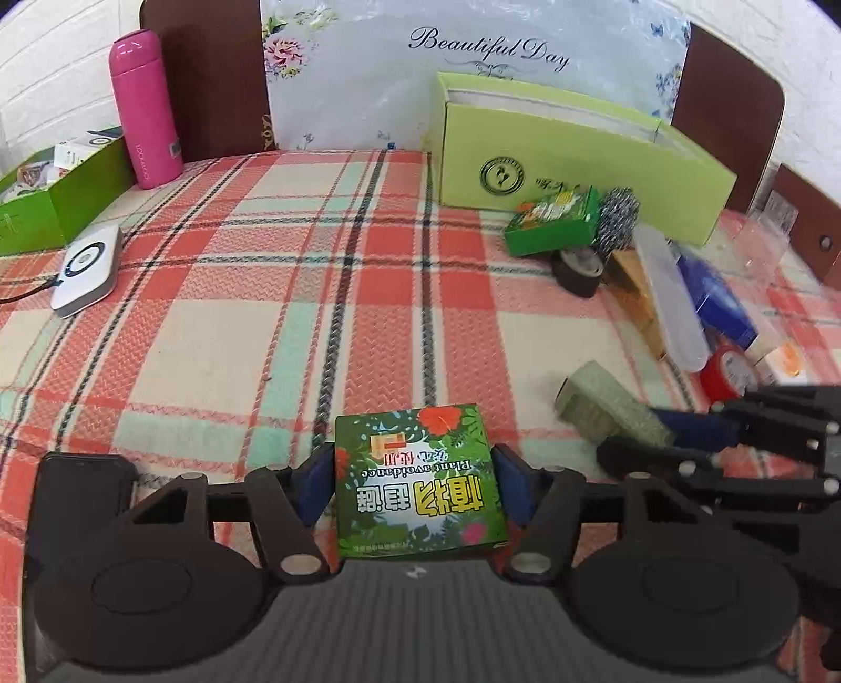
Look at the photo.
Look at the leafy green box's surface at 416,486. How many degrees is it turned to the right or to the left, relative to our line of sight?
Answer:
0 degrees.
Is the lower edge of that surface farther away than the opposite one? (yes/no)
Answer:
No.
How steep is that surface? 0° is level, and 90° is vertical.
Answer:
5 degrees.
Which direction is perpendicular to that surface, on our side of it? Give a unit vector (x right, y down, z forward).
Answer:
(0.02, -0.61, -0.79)
